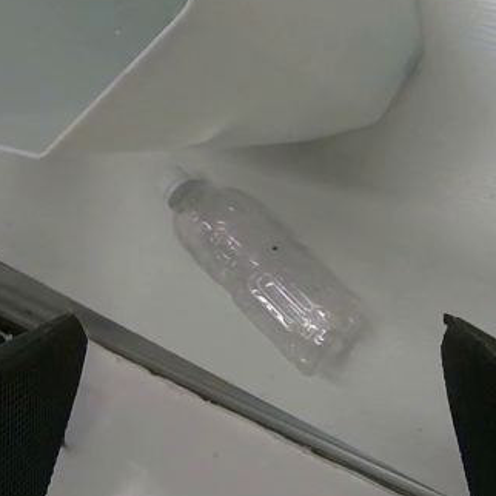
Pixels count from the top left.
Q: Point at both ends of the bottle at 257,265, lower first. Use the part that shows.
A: 344,354 and 169,175
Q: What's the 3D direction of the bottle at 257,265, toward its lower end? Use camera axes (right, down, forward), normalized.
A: x=0.63, y=0.63, z=-0.46
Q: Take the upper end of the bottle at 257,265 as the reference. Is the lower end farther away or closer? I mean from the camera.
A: closer
